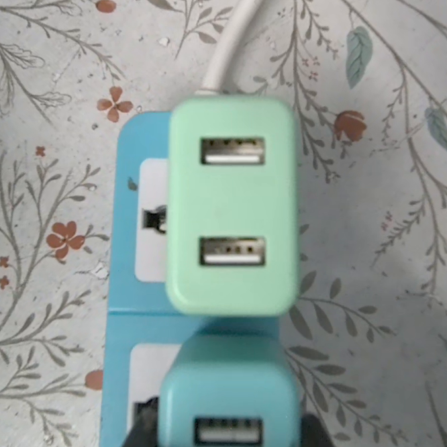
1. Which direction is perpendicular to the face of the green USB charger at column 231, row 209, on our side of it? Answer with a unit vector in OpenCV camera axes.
[-0.04, -0.06, -1.00]
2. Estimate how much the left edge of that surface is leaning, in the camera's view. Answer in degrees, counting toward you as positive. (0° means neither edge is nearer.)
-1
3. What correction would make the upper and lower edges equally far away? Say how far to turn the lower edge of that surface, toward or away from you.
turn it 5° away from me
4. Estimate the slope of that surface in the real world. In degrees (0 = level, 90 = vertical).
2°
